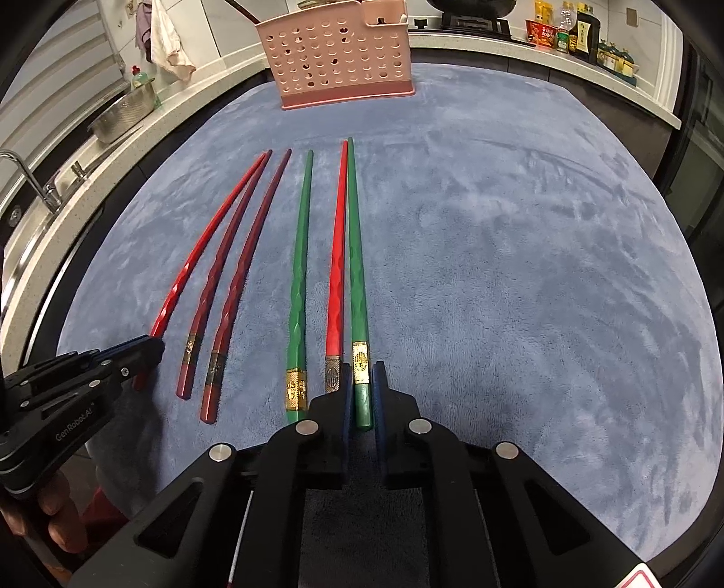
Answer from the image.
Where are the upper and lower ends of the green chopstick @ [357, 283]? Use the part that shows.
[350, 137] and [364, 430]
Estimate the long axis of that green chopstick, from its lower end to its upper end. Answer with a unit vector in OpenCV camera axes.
[-0.05, -0.84, 0.54]
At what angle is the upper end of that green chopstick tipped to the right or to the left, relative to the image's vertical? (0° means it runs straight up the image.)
to the left by 3 deg
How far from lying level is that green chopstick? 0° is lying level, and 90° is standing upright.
1 deg
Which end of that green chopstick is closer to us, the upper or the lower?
the lower end
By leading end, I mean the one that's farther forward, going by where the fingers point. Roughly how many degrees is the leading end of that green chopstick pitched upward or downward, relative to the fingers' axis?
upward by 45 deg
